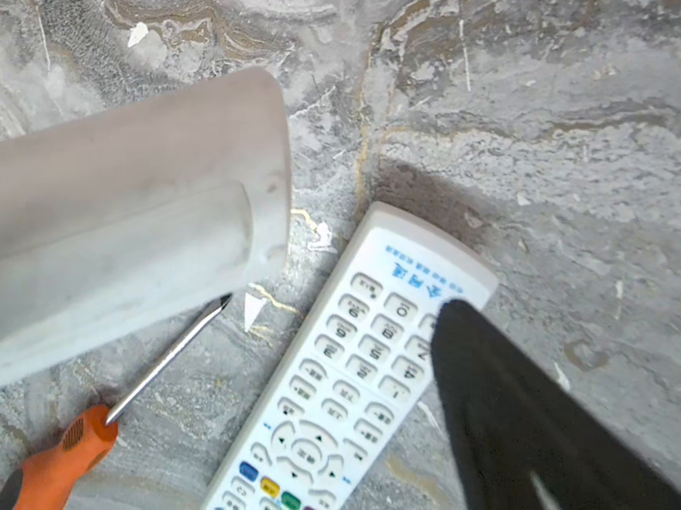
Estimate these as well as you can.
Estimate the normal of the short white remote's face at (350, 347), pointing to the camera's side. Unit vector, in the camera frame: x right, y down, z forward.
x=-0.08, y=0.51, z=-0.86
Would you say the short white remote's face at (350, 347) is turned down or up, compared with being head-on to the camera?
down
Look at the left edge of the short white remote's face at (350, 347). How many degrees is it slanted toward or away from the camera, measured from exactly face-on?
away by 6°
